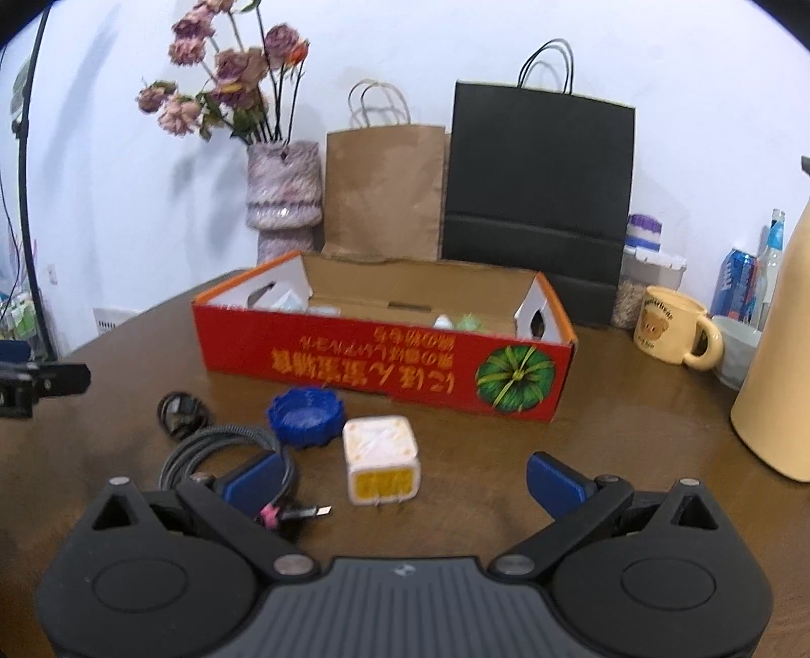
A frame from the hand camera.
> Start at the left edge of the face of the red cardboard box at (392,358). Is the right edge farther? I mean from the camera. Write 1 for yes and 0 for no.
0
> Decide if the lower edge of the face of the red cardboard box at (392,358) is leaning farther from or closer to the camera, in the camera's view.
Farther.
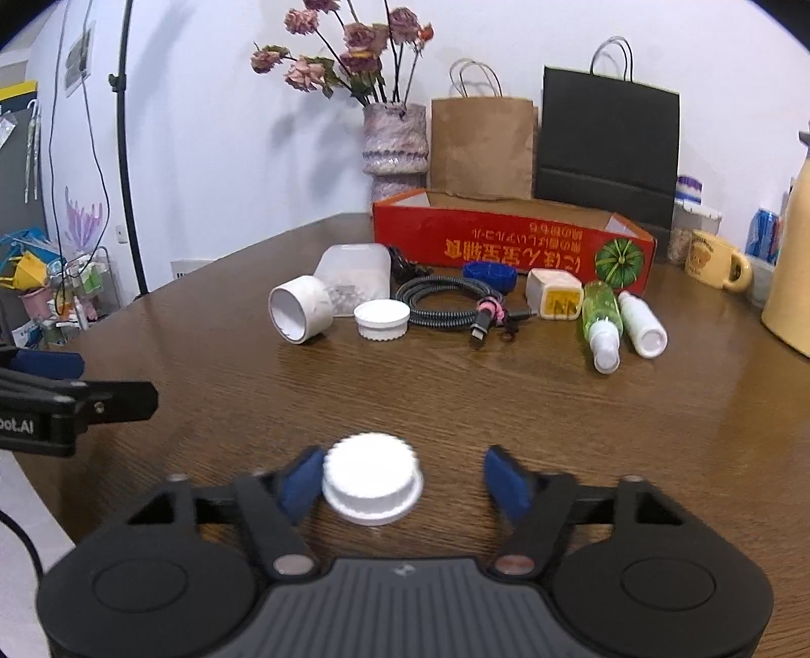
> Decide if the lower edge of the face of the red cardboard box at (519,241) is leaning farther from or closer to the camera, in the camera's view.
Farther.
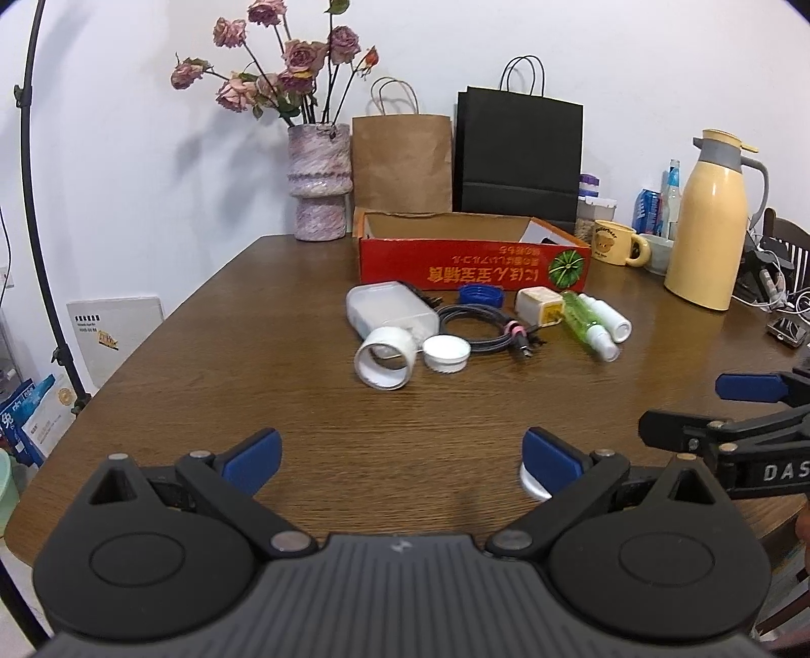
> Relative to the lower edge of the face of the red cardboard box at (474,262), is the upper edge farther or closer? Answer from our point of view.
Closer.
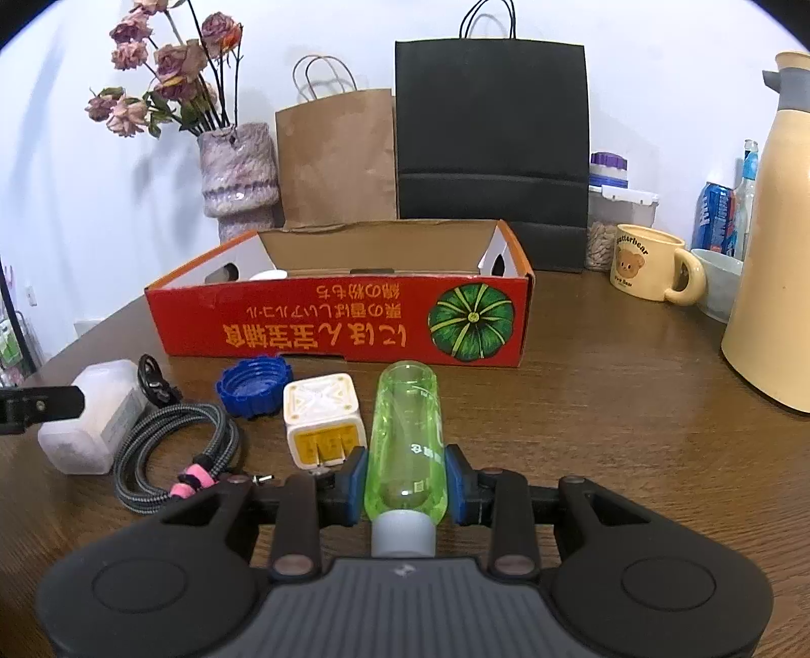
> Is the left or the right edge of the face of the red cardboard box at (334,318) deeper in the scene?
Left.
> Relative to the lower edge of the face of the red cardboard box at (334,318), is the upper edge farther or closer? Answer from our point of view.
Closer.
